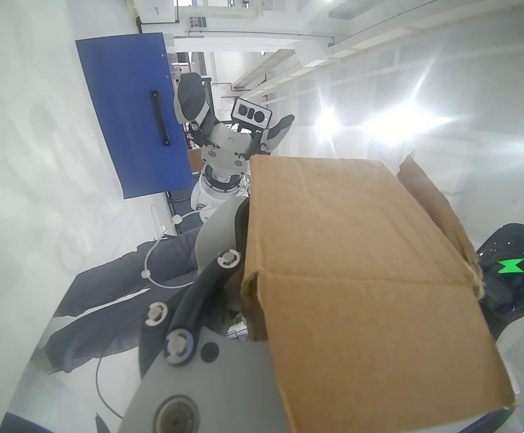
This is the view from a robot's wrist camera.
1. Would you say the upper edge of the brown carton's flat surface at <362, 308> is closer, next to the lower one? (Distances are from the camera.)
No
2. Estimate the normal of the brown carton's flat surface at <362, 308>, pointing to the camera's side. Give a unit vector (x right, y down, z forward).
[0.02, -0.68, -0.73]
